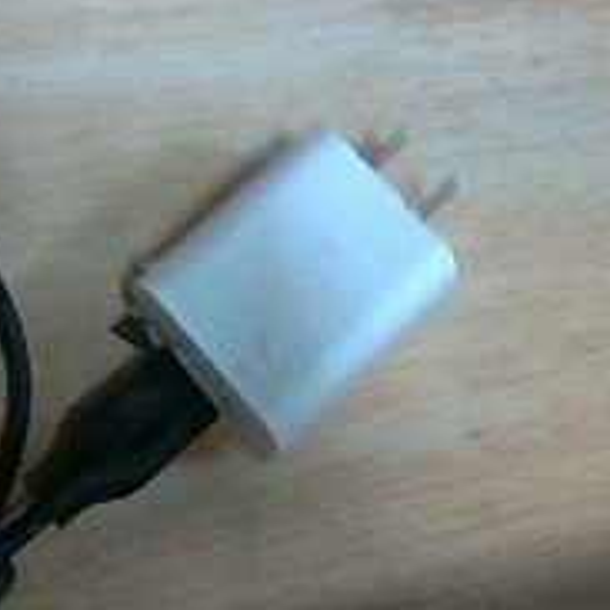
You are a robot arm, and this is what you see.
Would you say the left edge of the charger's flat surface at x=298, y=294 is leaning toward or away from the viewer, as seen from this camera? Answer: Toward the viewer.
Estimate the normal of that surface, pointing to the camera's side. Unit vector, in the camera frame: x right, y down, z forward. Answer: x=0.29, y=-0.30, z=-0.91
